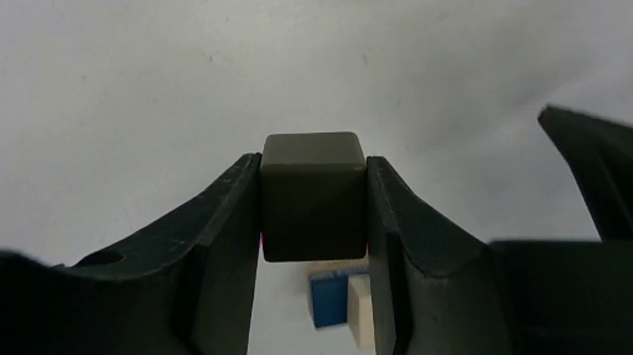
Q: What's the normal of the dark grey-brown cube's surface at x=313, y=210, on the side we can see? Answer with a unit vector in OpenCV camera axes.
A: [0.00, 0.38, -0.93]
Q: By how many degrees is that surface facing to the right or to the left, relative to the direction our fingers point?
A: right by 1 deg
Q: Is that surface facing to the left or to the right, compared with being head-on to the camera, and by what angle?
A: left by 1 deg
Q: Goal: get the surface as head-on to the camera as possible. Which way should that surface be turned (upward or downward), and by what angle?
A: turn it up by 26 deg
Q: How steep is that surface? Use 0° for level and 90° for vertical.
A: 14 deg
